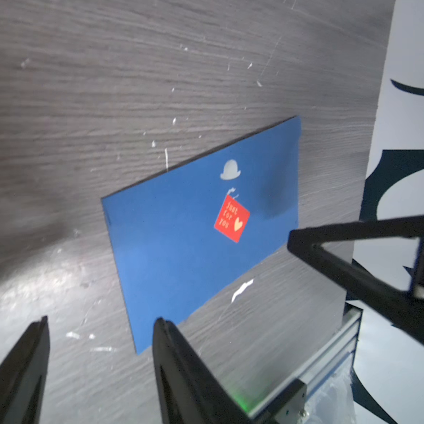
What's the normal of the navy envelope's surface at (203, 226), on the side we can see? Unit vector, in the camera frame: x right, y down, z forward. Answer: [0.80, 0.19, -0.56]
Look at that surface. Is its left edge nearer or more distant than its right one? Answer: nearer
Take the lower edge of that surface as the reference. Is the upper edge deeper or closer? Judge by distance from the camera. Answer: closer
